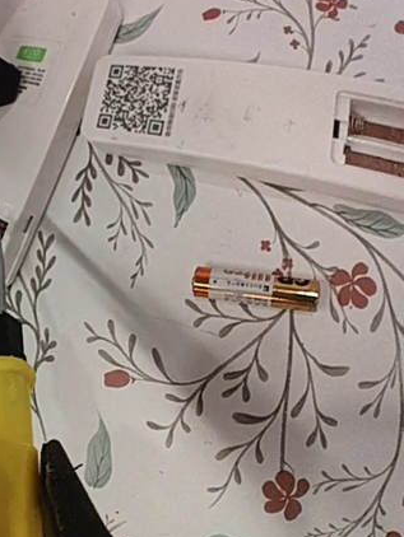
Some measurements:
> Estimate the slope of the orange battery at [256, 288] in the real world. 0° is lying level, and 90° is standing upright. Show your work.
Ends: right [319, 297]; left [193, 279]
Axis, left to right (right, down, forward): (0.98, 0.13, -0.17)
Up: (-0.19, -0.06, -0.98)
Result: 1 degree
